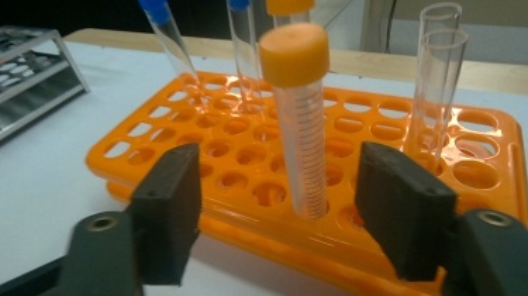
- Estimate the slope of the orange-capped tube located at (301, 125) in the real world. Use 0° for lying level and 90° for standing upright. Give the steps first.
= Ends: upper (290, 24); lower (311, 219)
Axis, lower to upper (right, down, forward): x=-0.17, y=-0.72, z=-0.68
Up: x=-0.11, y=-0.75, z=-0.65
Result: 86°.
